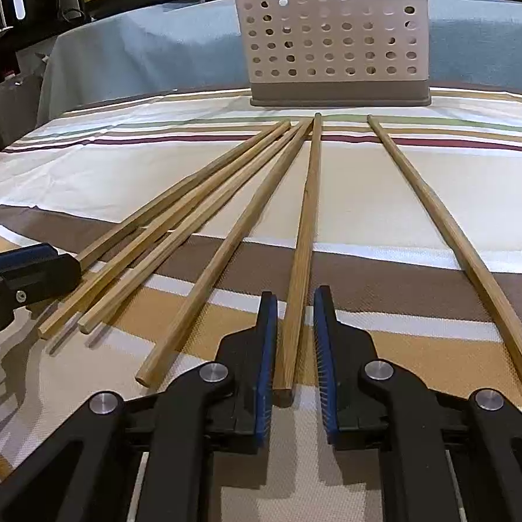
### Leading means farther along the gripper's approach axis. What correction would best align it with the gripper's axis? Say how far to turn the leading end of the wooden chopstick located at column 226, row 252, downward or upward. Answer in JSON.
{"turn": "down", "degrees": 21}

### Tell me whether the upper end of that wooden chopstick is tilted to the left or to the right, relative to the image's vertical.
Right

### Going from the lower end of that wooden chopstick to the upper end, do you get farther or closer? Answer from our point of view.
Farther

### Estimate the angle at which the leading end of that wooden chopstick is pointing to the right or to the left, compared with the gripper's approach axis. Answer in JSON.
{"direction": "right", "degrees": 17}

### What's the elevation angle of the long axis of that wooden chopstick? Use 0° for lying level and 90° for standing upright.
1 deg

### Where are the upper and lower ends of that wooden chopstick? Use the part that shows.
column 312, row 119 and column 144, row 386

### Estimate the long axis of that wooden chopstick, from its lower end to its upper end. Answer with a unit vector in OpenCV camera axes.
x=0.34, y=-0.65, z=0.68

